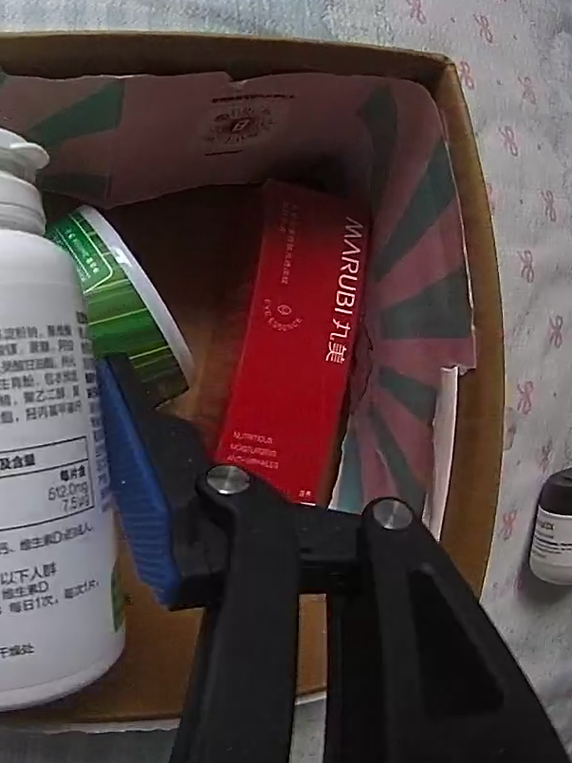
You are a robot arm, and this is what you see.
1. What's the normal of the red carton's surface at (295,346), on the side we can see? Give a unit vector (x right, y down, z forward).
x=0.36, y=0.04, z=-0.93
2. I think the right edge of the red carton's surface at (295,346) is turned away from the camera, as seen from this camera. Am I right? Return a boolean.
true
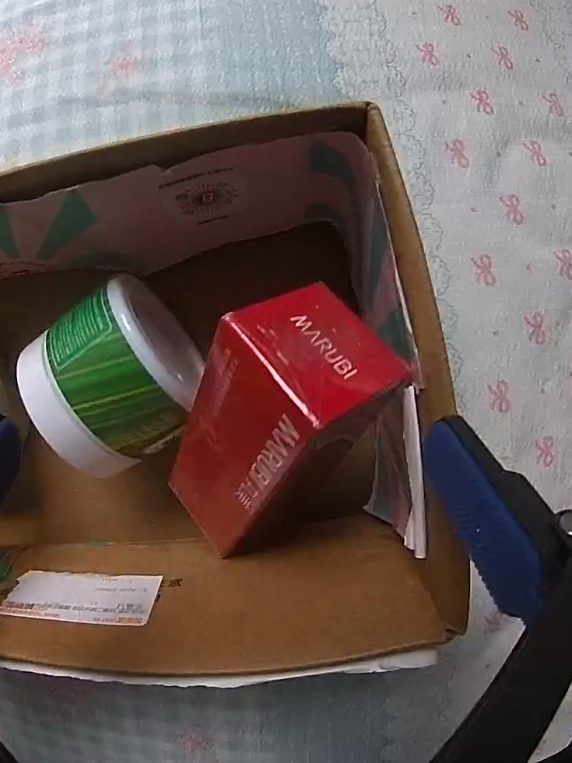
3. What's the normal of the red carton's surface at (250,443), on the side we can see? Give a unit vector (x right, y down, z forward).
x=-0.65, y=0.40, z=-0.65
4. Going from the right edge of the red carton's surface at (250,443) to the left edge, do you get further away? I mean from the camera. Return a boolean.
true
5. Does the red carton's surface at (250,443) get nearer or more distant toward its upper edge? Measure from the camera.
nearer
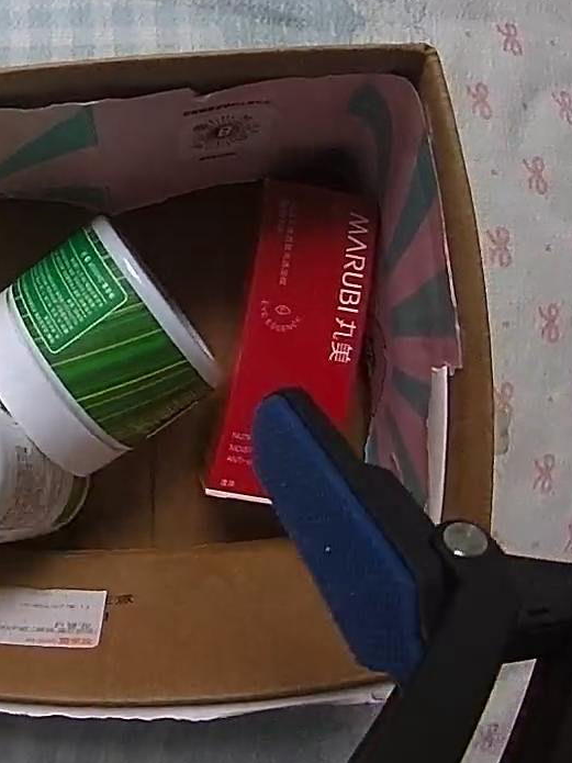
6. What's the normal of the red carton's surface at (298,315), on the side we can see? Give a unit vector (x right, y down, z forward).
x=0.19, y=0.03, z=-0.98
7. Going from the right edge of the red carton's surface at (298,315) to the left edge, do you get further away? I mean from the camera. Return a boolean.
false
